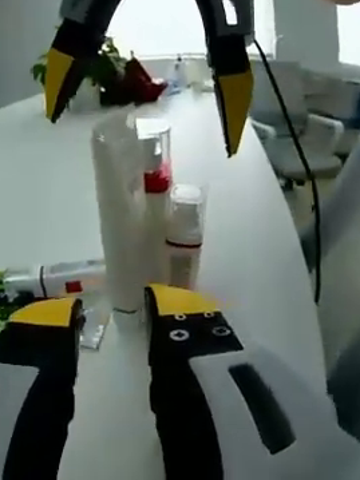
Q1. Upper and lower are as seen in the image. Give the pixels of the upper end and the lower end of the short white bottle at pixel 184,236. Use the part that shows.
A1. 185,185 and 181,287

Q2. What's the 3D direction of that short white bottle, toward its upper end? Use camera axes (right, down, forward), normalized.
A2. x=0.02, y=-0.81, z=-0.59

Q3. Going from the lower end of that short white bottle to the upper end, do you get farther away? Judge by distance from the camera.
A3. no

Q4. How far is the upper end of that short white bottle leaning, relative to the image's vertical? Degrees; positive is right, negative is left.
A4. 3

